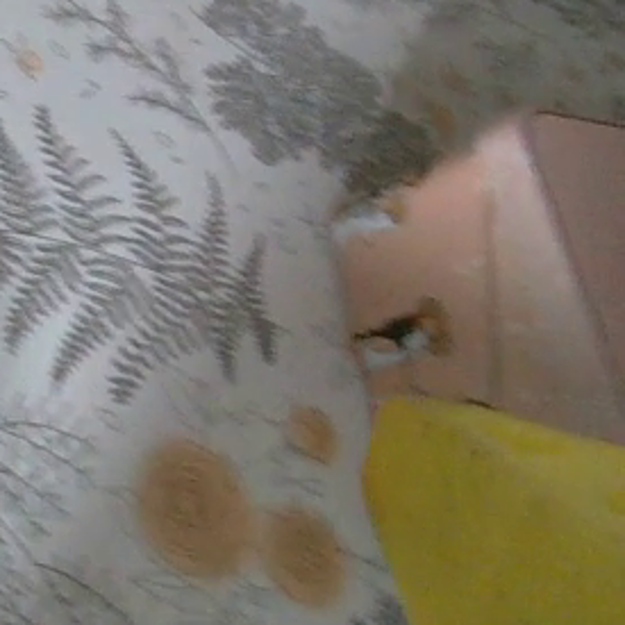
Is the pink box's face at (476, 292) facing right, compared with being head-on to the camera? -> no
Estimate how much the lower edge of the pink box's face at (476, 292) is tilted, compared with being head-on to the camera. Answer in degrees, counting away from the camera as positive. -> -3
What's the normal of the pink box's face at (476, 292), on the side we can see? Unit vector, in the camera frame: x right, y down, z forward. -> (-0.75, -0.03, -0.66)
